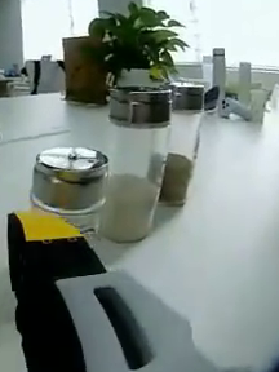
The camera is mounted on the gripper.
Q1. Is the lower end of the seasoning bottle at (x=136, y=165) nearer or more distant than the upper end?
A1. more distant

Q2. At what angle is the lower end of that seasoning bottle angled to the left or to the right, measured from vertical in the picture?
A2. to the left by 8°

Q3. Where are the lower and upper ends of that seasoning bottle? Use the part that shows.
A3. (x=121, y=241) and (x=142, y=87)

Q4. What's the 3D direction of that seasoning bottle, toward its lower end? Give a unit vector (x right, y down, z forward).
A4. [-0.13, 0.93, 0.35]

